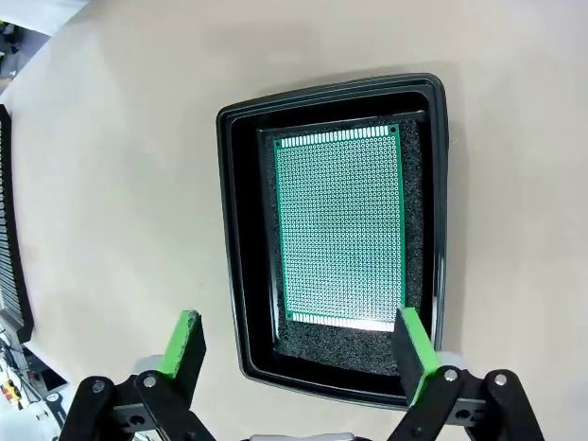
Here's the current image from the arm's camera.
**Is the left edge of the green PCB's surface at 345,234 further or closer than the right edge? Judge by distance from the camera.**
Further.

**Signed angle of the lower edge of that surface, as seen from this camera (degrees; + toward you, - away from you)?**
-9

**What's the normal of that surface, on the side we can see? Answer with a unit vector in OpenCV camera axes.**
[-0.46, 0.12, -0.88]

